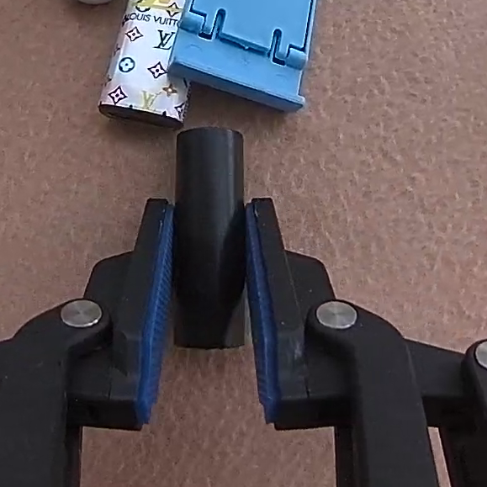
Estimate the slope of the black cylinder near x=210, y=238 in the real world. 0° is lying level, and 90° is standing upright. 6 degrees
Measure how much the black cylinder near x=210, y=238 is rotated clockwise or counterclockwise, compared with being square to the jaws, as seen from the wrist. 3 degrees clockwise
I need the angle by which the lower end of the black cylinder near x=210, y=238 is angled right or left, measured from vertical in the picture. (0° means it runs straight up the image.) 3 degrees left
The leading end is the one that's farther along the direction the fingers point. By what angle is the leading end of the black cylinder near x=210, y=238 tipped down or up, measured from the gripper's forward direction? 58 degrees up
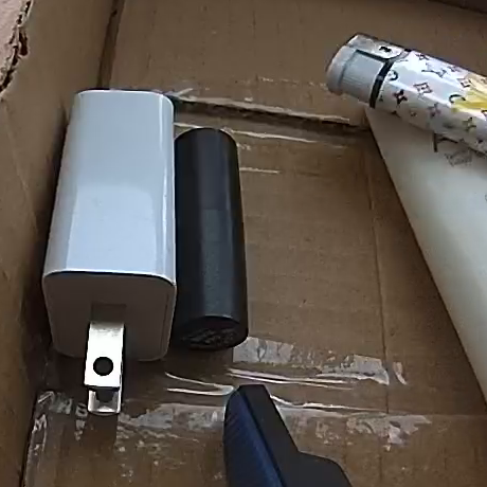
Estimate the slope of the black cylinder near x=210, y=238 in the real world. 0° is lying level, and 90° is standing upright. 2 degrees
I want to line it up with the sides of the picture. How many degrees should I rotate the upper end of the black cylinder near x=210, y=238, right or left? turn it 2 degrees right
